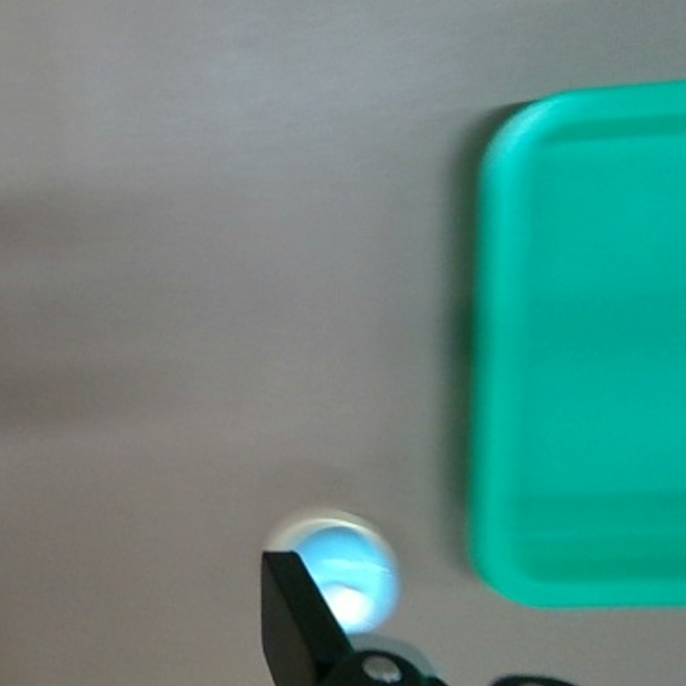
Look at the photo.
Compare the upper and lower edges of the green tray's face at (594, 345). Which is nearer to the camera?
Upper

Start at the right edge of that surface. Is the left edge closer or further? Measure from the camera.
Closer

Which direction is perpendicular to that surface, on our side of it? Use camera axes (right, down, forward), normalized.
(0.25, 0.26, -0.93)

